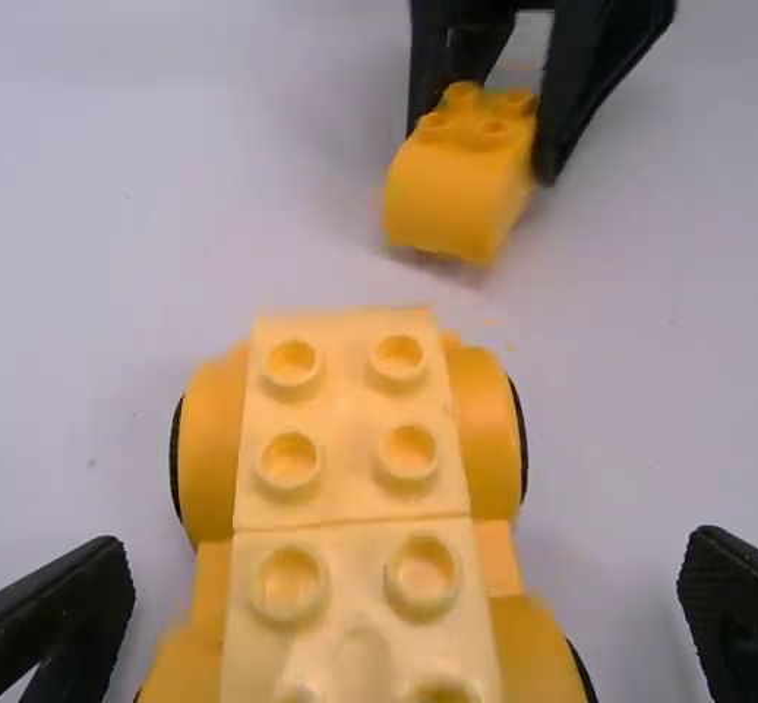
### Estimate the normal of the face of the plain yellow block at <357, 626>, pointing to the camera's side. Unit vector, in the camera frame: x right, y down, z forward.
(0.01, -0.65, -0.76)

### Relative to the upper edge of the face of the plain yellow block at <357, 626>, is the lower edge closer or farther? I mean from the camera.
Closer.

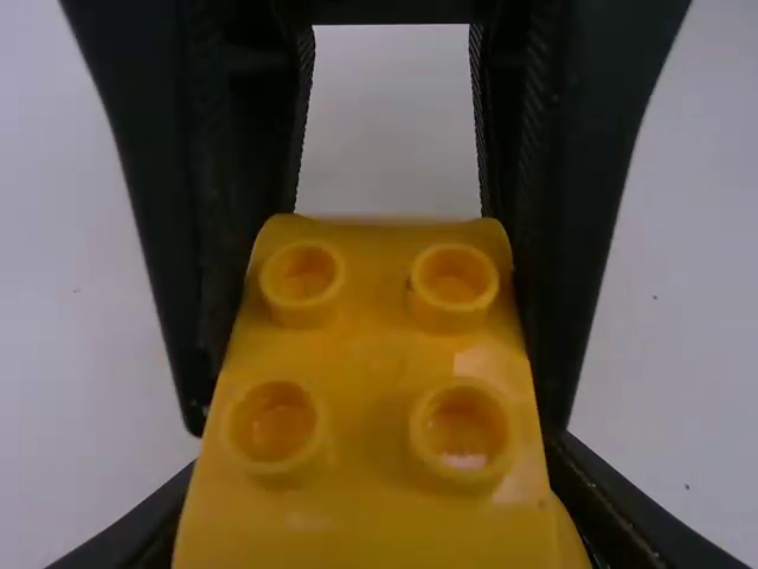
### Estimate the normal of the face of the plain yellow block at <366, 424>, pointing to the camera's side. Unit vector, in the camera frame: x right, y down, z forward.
(-0.04, -0.52, -0.86)

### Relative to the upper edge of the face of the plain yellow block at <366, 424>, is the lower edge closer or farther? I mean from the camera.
Closer.

